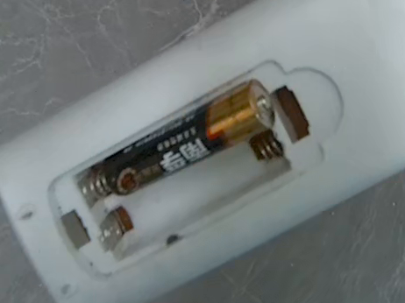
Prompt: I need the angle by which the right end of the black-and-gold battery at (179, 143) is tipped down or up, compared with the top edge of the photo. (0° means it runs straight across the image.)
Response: Up by 26 degrees

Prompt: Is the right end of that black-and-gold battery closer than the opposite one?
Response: Yes

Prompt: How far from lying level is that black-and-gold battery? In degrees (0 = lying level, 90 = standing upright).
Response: 43 degrees

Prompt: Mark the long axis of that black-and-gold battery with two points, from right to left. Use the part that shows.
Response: (270, 98) and (81, 192)

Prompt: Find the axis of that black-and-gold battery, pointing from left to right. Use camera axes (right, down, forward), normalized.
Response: [0.83, -0.37, -0.41]

